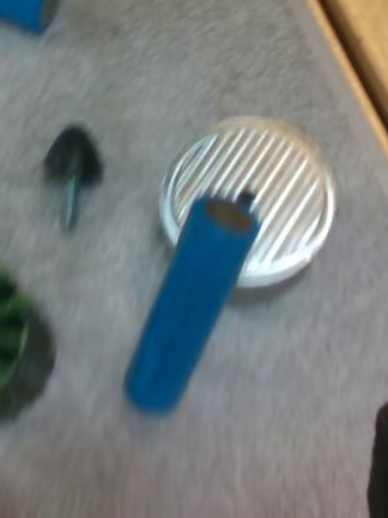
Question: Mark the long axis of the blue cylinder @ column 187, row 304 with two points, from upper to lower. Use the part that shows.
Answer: column 226, row 198 and column 147, row 411

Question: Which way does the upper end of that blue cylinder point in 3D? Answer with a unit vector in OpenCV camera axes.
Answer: (0.28, -0.78, -0.55)

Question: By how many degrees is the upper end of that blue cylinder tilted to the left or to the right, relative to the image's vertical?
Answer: 20° to the right

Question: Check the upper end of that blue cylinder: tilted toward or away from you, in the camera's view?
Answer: Toward me

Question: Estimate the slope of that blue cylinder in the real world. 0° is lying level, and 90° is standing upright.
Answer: 50°

